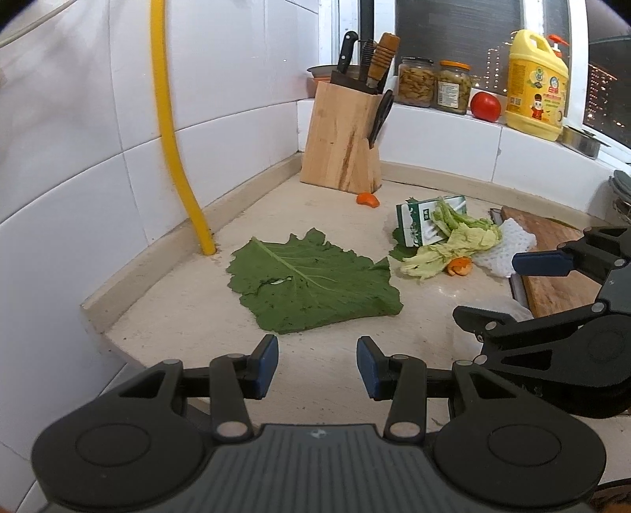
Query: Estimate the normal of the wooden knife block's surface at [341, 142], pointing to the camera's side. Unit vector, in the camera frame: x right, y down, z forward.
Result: [-0.50, 0.50, -0.71]
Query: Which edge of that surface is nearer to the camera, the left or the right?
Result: the right edge
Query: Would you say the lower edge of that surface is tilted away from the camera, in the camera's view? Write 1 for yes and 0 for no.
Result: 1
